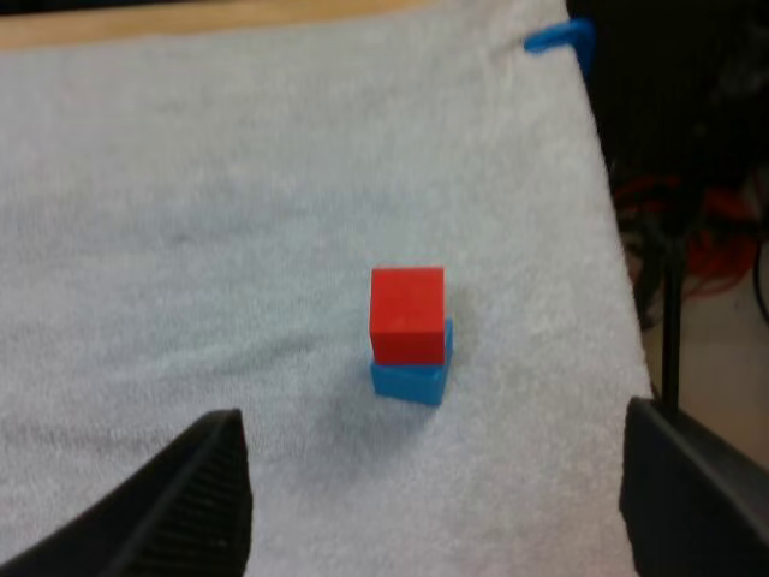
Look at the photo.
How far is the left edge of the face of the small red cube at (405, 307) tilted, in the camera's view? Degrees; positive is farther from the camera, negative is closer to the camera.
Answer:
3
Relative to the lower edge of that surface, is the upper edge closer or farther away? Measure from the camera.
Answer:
farther away
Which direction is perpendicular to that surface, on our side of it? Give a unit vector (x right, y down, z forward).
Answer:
(-0.06, -0.50, -0.86)
